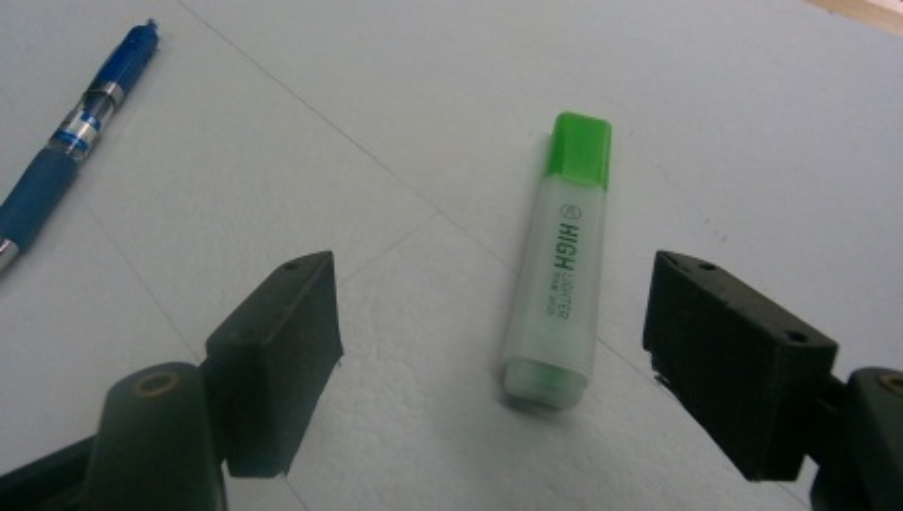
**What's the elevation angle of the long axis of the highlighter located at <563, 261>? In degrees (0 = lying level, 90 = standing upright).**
0°.

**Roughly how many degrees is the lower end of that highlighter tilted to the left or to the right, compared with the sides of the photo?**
Left by 9°.

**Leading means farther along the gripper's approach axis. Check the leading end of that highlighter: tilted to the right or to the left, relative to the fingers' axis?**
Right.

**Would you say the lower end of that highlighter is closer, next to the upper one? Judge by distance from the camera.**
Yes.

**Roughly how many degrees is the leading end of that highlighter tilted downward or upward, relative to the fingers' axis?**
Up by 36°.

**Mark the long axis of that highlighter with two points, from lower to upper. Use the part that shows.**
<540, 406> and <586, 114>

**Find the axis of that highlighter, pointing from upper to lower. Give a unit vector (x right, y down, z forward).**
(-0.26, 0.78, -0.57)

